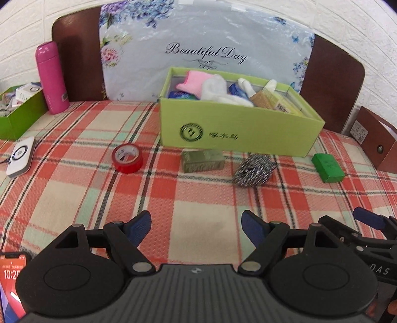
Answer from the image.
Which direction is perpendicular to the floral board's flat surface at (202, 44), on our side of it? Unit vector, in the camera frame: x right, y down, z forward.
x=-0.02, y=0.67, z=-0.74
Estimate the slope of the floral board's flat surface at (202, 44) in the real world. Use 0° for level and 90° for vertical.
88°
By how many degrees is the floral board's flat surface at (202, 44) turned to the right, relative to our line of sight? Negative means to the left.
0
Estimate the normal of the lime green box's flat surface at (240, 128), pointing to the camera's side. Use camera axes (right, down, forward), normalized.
x=0.03, y=0.73, z=-0.69
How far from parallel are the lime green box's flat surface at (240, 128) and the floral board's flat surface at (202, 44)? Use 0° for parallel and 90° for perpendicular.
5°
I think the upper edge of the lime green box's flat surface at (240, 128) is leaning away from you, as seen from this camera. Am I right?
no
